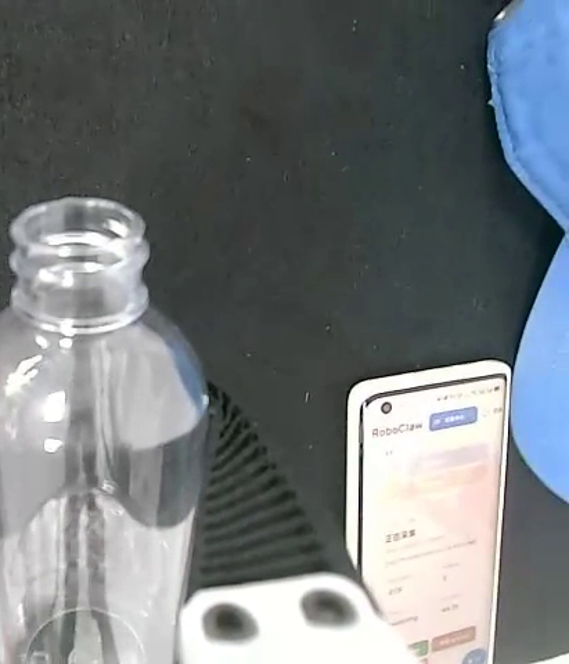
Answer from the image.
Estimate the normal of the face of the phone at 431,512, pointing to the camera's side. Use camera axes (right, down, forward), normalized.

(0.46, 0.15, -0.87)

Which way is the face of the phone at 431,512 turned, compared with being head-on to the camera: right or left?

right

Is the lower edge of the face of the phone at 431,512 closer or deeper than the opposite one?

deeper

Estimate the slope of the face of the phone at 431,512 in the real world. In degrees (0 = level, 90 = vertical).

1 degree

